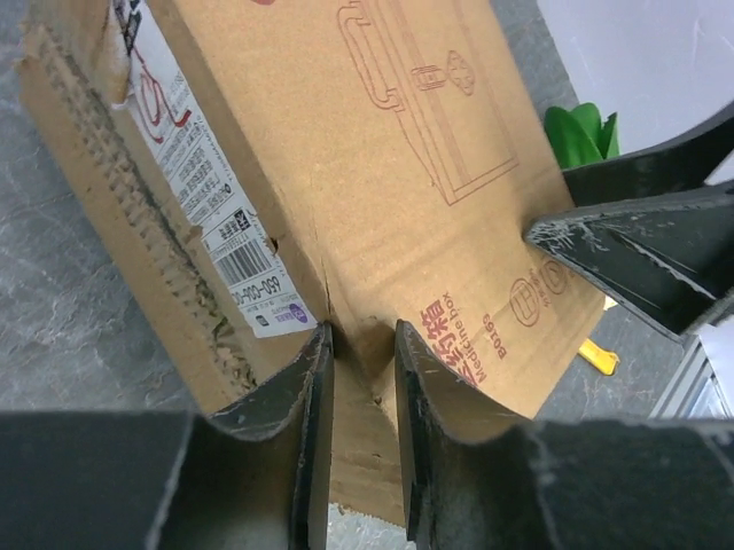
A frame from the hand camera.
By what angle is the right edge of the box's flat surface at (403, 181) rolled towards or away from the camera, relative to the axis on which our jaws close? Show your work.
Normal (right, down, forward): x=0.62, y=-0.18, z=-0.77
Line between the fingertips: x=1.00, y=-0.01, z=-0.01
Result: Away by 39 deg
